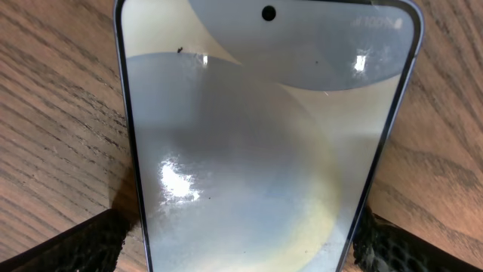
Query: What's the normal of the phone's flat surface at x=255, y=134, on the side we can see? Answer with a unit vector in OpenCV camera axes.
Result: [-0.02, 0.43, -0.90]
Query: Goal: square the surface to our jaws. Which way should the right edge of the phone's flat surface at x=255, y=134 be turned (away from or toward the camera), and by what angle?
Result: Turn it away from the camera by 1 deg
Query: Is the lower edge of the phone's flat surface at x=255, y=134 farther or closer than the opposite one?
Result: Farther
